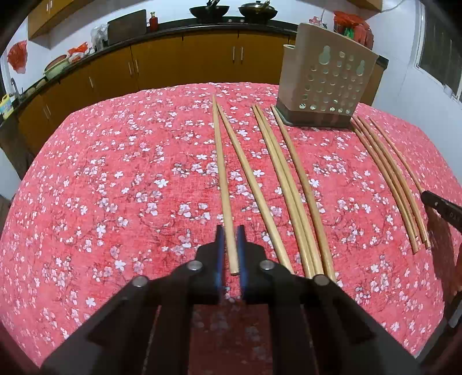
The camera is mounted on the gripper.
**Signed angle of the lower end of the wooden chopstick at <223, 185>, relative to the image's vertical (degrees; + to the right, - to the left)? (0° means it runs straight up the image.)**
7

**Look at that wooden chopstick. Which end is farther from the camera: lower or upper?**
Upper

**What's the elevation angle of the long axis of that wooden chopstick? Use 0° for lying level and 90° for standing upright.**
1°

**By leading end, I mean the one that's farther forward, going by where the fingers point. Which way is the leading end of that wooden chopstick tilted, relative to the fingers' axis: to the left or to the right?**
Left

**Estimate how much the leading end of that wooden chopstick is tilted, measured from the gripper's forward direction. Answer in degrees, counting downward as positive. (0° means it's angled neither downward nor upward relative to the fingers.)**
-37

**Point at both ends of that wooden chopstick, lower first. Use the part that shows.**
<235, 275> and <213, 95>

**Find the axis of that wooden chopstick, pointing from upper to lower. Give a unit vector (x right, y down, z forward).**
[0.12, 0.78, -0.61]

